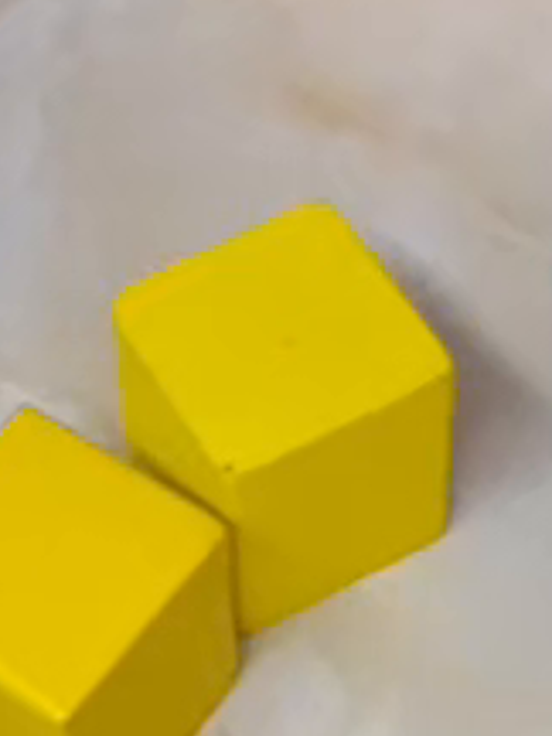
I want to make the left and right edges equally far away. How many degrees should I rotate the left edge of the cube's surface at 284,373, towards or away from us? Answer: Turn it 2° towards us
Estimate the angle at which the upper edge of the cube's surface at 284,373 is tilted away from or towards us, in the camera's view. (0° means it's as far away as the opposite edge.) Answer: 39° away
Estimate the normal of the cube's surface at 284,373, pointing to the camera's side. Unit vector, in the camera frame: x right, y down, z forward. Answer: (-0.03, -0.64, -0.77)
